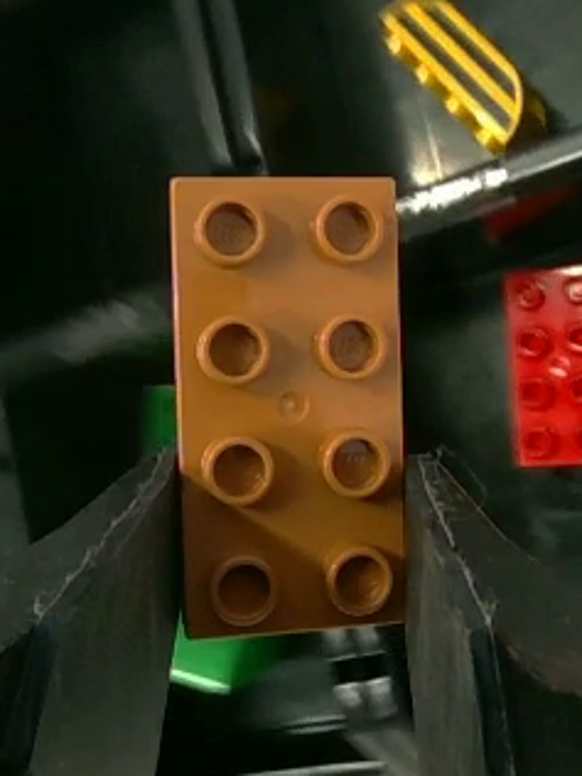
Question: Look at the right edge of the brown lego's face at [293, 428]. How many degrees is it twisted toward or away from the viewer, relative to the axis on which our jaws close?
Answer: 7° away

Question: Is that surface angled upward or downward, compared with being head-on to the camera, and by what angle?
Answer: 5° down

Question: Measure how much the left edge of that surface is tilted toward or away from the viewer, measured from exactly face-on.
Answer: 5° toward

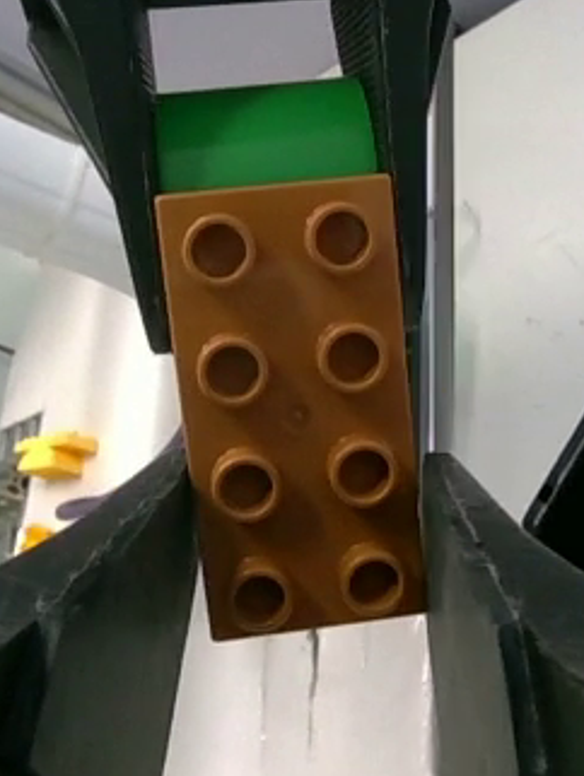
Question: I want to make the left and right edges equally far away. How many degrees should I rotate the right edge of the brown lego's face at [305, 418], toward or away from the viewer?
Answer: Turn it 2° toward the viewer

